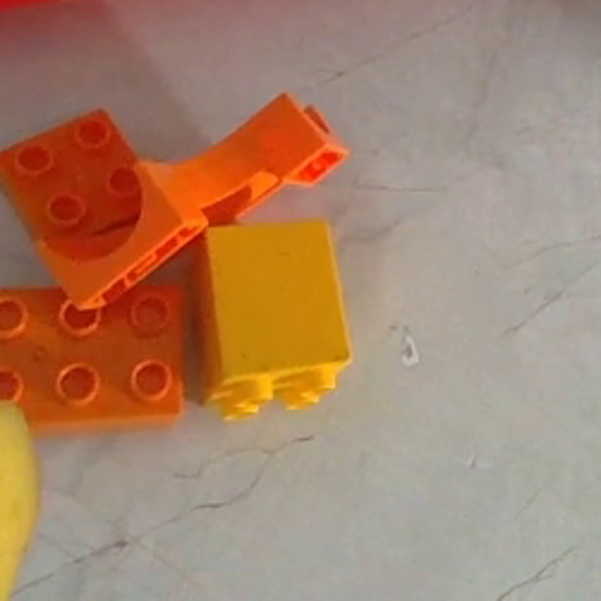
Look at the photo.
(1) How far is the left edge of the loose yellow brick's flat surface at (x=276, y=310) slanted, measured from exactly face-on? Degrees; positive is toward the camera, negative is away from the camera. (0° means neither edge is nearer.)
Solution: 13
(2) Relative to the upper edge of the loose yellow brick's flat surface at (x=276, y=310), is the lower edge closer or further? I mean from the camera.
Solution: closer
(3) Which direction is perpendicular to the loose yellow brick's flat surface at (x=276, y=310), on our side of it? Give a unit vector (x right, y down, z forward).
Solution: (0.24, -0.28, -0.93)
